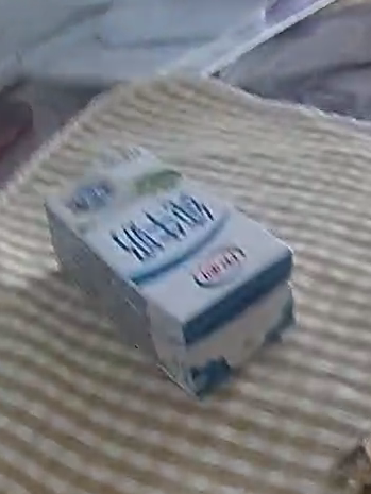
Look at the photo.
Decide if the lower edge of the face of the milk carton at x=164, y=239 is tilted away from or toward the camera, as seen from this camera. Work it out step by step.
Normal (right, down, forward): (-0.13, -0.79, -0.60)
Result: Toward
